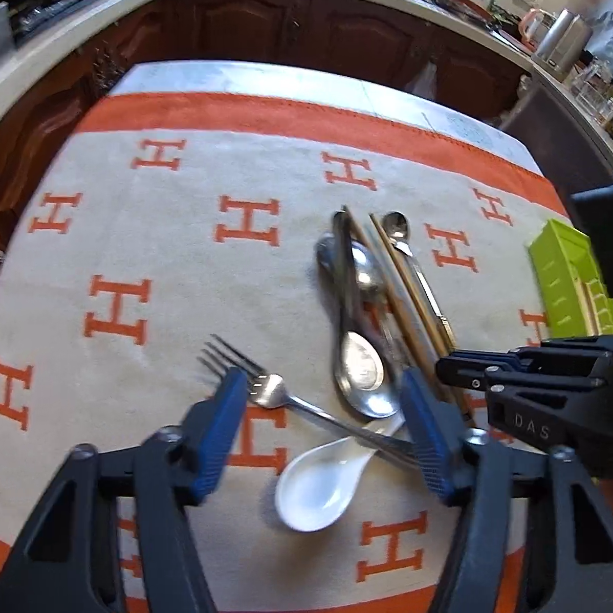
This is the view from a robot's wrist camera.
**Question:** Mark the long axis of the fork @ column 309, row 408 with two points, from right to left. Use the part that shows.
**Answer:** column 420, row 460 and column 203, row 346

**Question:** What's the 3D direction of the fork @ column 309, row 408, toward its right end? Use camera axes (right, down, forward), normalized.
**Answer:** (0.87, 0.48, -0.08)

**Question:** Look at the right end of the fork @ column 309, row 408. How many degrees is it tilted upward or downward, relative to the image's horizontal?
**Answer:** down by 28 deg

